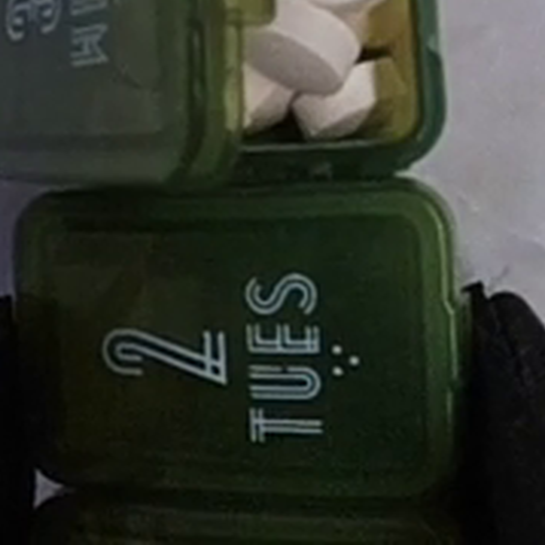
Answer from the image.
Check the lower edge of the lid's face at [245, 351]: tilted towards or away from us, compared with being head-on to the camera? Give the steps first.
Normal (right, down, forward): (-0.29, 0.12, -0.95)
Result: away
